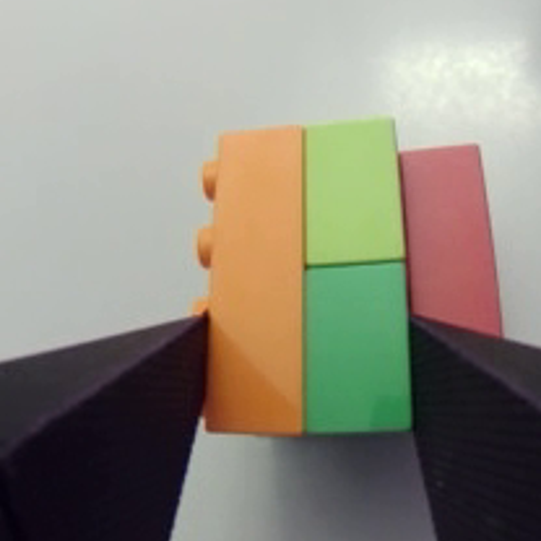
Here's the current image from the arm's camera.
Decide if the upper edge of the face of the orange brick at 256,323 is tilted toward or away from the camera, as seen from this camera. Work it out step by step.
Normal (right, down, forward): x=-0.21, y=-0.30, z=-0.93
Result: Away

